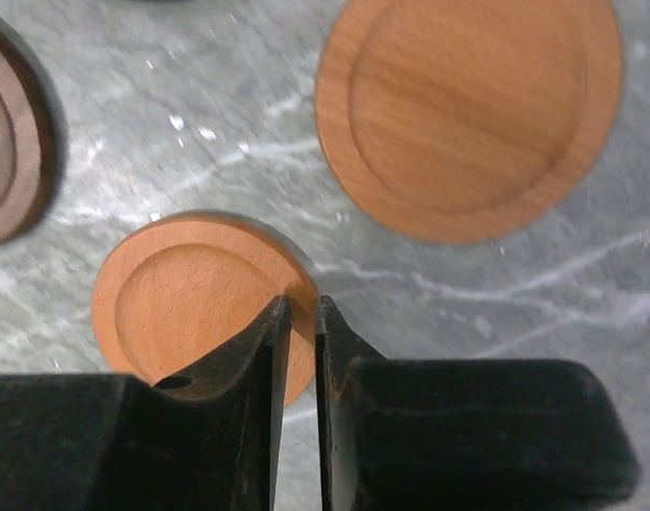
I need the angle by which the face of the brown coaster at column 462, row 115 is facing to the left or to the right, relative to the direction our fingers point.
5° to the left.

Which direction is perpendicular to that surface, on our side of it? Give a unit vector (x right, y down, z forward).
(-0.06, 0.32, -0.95)

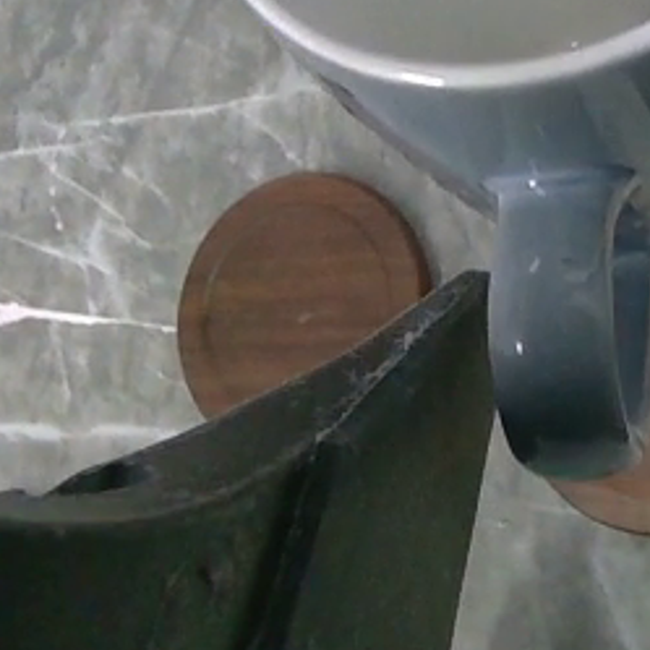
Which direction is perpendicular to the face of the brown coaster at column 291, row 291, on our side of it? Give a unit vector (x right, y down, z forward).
(-0.56, -0.07, -0.82)

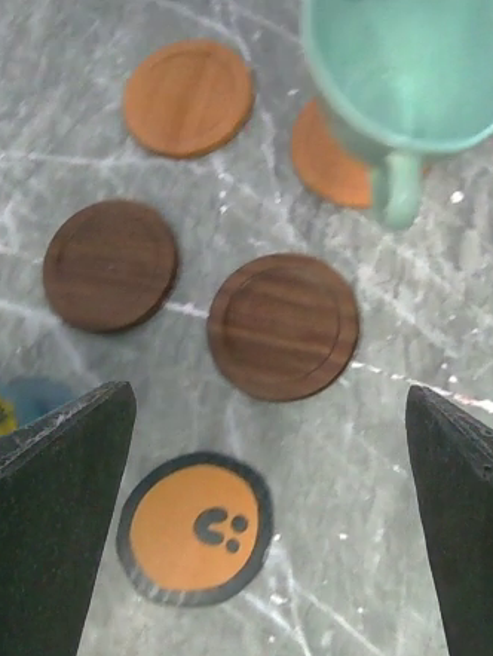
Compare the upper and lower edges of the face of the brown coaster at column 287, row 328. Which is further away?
The upper edge.

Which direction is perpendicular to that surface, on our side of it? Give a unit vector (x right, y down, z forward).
(-0.22, -0.25, -0.94)

